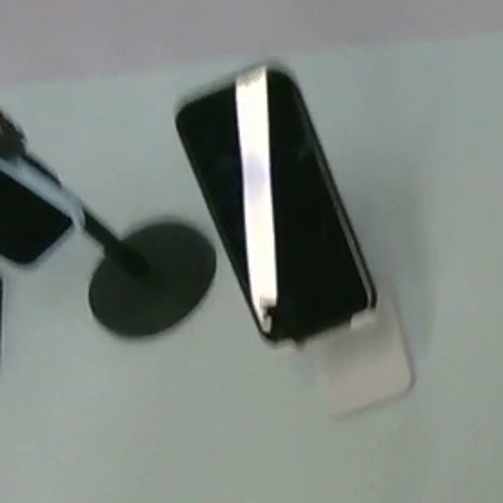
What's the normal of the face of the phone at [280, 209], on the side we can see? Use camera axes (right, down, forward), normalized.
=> x=-0.36, y=-0.04, z=-0.93
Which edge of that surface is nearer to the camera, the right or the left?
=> right
